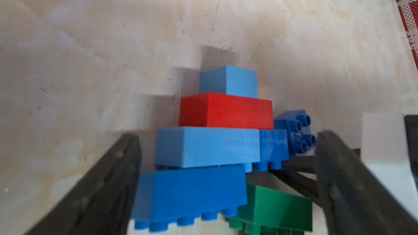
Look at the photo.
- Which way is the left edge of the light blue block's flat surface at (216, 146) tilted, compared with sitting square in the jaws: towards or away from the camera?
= Towards the camera.
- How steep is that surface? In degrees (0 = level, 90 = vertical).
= 1 deg.
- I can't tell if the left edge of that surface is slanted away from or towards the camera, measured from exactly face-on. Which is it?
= Towards the camera.
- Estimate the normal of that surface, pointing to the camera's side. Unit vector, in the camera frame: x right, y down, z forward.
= (0.62, -0.02, -0.78)
